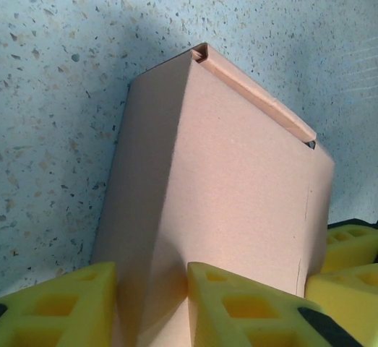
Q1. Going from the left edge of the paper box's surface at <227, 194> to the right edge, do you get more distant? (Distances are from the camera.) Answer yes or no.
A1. Yes

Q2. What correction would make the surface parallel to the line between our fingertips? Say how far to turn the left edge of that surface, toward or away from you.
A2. Turn it 39° away from me

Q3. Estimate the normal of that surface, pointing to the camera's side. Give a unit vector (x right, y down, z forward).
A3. [0.72, 0.01, -0.69]

